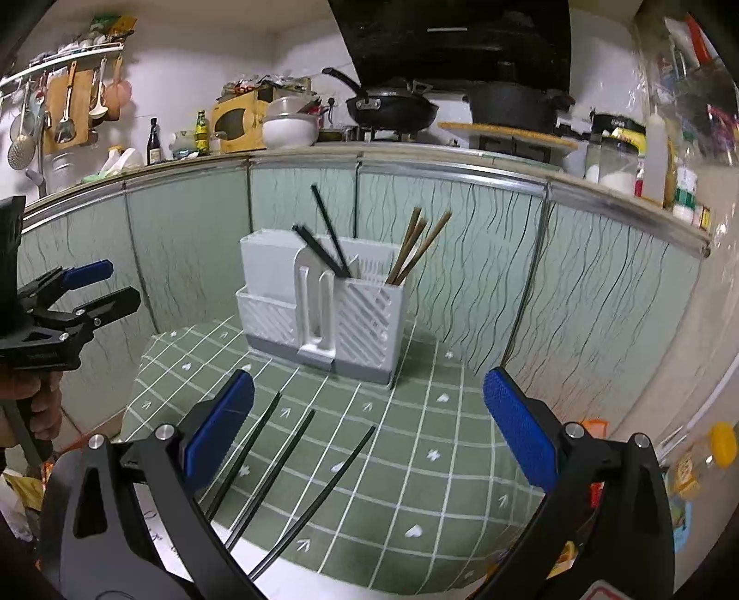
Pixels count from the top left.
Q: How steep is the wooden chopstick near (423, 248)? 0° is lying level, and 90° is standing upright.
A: 63 deg
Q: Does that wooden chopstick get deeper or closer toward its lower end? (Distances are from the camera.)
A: Deeper
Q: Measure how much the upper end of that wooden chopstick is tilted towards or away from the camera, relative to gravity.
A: Towards the camera by 3 deg
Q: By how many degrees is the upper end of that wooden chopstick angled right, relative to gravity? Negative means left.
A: 27
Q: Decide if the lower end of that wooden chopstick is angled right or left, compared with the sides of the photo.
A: Left
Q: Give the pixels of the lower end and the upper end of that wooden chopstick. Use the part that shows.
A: (396, 285) and (450, 211)
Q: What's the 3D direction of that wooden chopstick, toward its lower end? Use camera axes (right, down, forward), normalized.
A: (-0.48, 0.69, 0.54)
